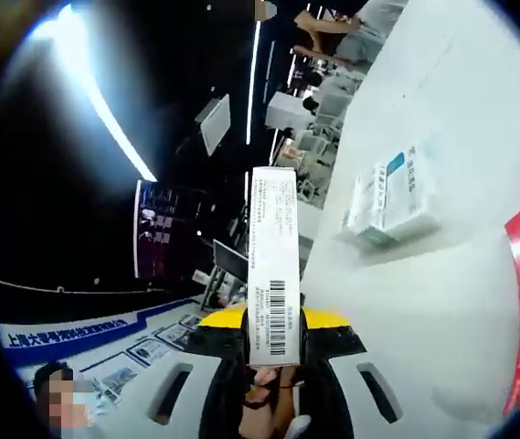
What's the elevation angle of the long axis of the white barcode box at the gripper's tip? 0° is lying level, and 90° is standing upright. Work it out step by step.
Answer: Ends: upper <271, 167>; lower <273, 366>
Axis, lower to upper (right, down, forward): [0.02, -0.92, 0.40]
Up: [-0.93, -0.36, 0.05]
Result: 20 deg
